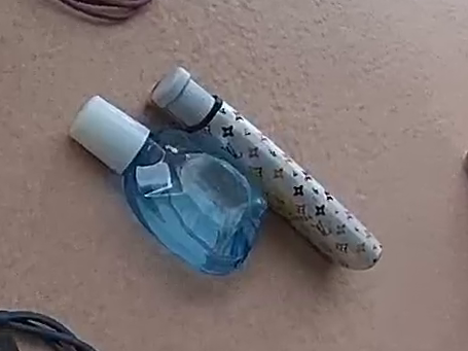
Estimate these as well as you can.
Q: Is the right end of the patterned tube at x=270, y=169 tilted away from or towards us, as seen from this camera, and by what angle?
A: Away from us by 23°.
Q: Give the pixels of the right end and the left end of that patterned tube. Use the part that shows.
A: x=371, y=268 and x=163, y=75
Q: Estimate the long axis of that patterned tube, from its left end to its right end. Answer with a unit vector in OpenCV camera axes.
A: x=0.72, y=0.60, z=0.34
